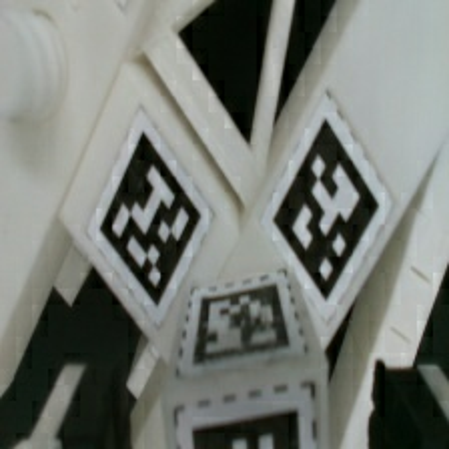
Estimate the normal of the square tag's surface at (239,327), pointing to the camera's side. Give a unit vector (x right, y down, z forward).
(-0.12, -0.97, -0.23)
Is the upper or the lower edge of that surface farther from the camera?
upper
